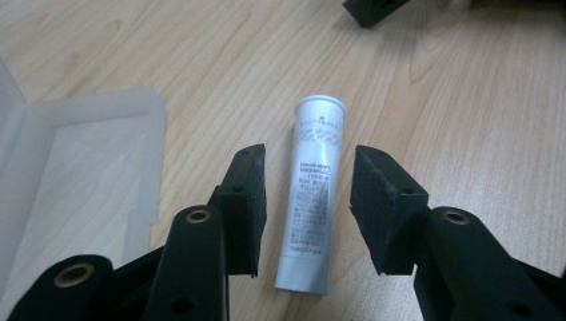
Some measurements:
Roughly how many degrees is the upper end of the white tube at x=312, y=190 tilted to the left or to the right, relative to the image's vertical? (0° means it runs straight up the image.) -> To the right by 4 deg.
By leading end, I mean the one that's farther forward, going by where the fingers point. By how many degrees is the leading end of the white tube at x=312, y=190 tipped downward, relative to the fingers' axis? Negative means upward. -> -47
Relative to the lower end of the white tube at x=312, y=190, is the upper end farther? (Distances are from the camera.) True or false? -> True.
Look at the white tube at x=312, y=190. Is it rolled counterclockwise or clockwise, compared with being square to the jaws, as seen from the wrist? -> Clockwise.
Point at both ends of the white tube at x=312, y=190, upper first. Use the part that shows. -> x=319, y=95 and x=304, y=292
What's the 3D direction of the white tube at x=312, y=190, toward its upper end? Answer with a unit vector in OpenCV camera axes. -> (0.11, -0.90, 0.41)
